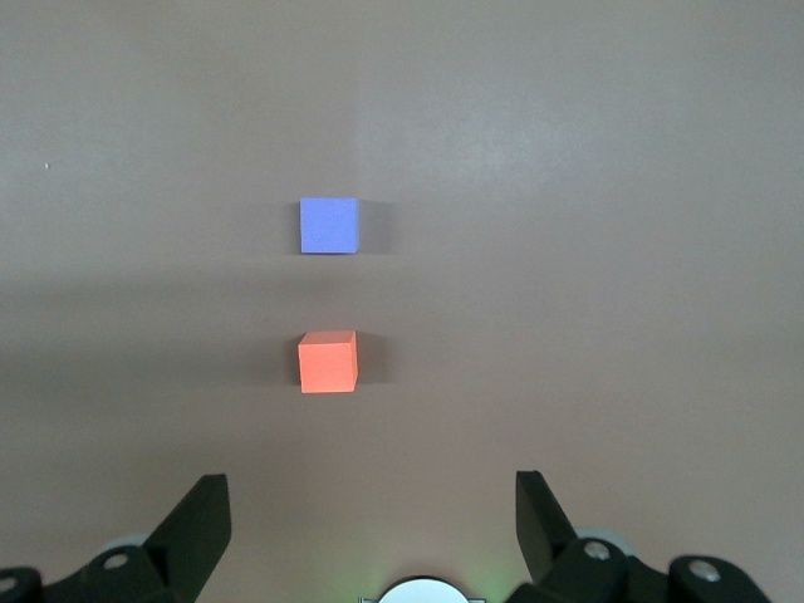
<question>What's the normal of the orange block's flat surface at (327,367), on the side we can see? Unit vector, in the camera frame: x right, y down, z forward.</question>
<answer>(-0.02, 0.17, -0.99)</answer>
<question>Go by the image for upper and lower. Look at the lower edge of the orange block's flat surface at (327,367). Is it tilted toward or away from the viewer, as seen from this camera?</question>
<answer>away</answer>
